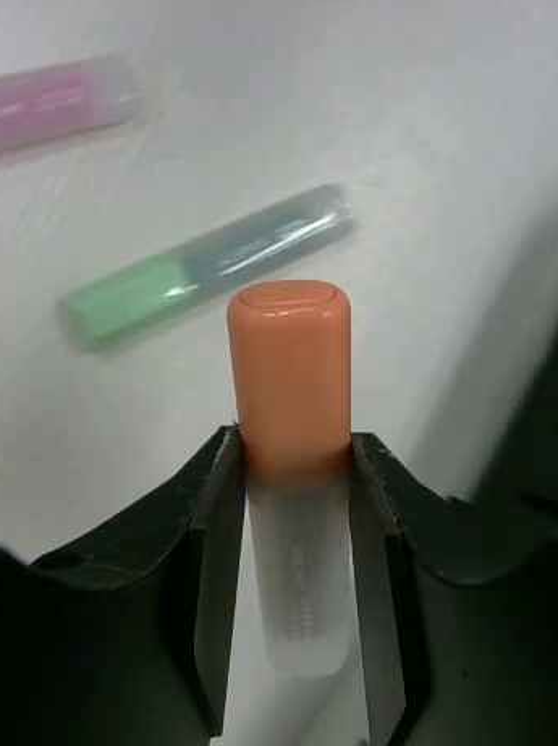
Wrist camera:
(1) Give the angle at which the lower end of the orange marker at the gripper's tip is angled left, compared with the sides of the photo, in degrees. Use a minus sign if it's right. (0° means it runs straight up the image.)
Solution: -2
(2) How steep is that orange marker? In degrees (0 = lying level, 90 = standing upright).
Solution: 23°.
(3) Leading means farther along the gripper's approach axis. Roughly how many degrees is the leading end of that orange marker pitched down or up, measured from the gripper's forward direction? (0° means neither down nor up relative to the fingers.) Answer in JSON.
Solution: {"direction": "up", "degrees": 69}
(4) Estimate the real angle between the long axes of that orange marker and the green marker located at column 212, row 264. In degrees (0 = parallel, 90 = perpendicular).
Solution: 77°.
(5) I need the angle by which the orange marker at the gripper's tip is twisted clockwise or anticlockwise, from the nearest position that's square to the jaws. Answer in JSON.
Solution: {"direction": "anticlockwise", "degrees": 1}
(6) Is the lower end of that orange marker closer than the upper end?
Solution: No.
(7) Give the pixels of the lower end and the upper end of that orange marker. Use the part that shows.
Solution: column 304, row 676 and column 288, row 281
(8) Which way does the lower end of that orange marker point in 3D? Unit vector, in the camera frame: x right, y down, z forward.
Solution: x=0.04, y=0.87, z=0.50
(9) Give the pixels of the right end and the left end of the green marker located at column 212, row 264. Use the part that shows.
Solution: column 348, row 203 and column 72, row 326
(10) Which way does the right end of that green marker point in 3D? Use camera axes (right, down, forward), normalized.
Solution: x=0.86, y=-0.44, z=0.26
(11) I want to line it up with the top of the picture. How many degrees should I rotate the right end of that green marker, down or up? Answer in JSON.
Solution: {"turn": "down", "degrees": 24}
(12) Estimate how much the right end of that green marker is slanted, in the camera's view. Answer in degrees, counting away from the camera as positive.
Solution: 15
